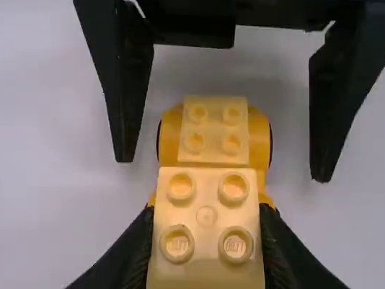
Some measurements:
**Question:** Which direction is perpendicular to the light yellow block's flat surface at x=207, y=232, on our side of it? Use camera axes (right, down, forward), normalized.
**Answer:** [-0.07, -0.41, -0.91]

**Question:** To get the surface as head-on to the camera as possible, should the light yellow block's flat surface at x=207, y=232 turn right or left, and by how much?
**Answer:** turn it 1 deg right

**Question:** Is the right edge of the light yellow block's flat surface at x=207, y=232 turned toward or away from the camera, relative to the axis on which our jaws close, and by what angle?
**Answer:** 1 deg toward

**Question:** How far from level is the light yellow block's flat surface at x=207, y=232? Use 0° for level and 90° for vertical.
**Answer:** 5 deg

